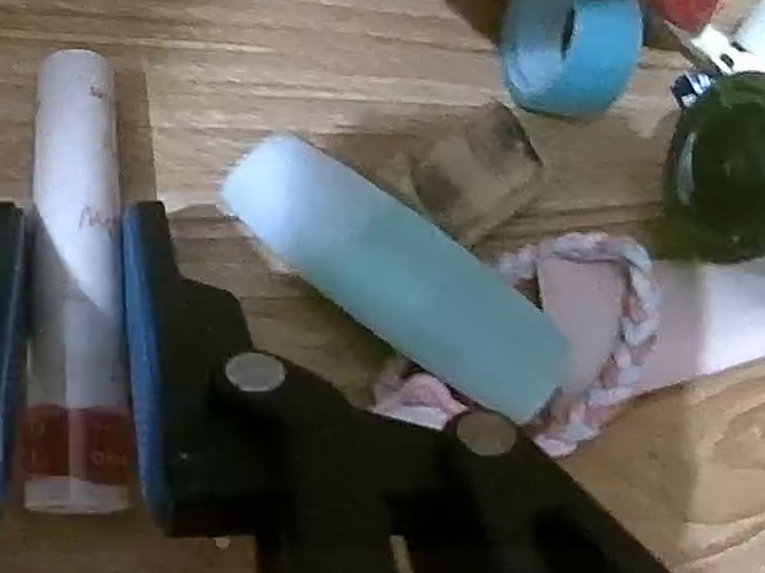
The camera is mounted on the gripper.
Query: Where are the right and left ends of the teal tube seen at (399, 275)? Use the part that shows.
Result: (552, 394) and (242, 155)
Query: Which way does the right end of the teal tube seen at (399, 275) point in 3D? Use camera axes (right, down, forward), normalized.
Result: x=0.79, y=0.62, z=-0.06
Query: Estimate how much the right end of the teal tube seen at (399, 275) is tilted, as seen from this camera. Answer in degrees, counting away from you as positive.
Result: -3
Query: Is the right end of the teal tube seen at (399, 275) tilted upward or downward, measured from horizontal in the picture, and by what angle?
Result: 38 degrees down.
